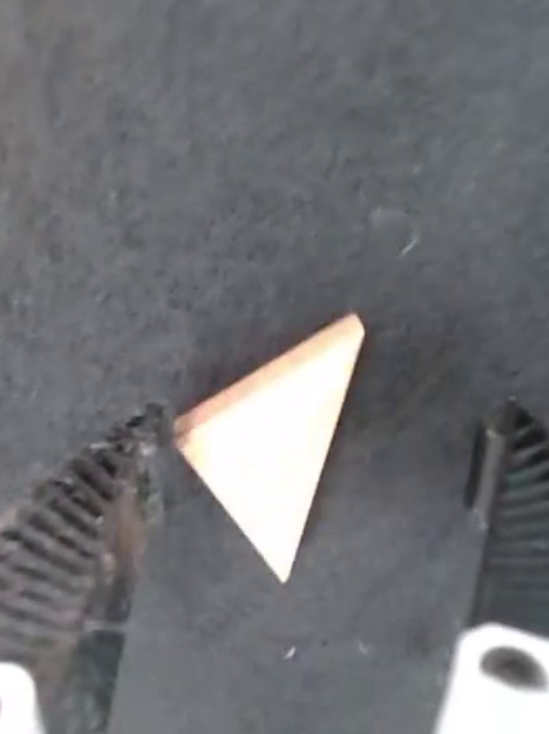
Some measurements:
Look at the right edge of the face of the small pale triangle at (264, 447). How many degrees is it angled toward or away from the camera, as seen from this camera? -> away by 5 degrees
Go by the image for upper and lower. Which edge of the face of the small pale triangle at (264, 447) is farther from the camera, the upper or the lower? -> lower
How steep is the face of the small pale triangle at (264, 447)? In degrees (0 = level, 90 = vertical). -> 1 degree
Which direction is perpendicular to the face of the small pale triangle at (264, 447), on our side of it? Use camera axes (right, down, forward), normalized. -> [0.08, 0.44, -0.89]
